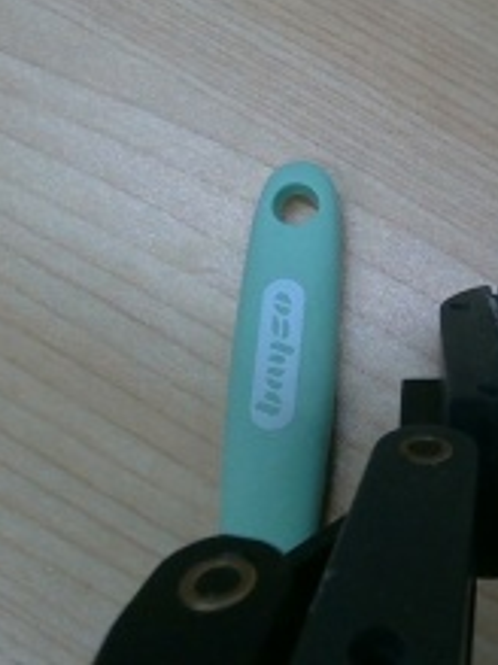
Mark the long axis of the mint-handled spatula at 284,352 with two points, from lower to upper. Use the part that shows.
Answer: 263,550 and 304,163
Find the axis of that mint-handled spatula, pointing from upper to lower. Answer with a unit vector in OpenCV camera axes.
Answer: x=-0.11, y=0.98, z=-0.16
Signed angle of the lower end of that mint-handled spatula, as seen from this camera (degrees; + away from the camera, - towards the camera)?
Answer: -8
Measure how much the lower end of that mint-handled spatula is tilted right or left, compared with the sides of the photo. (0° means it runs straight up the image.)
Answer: 6 degrees left
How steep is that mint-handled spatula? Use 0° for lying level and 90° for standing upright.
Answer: 1 degree
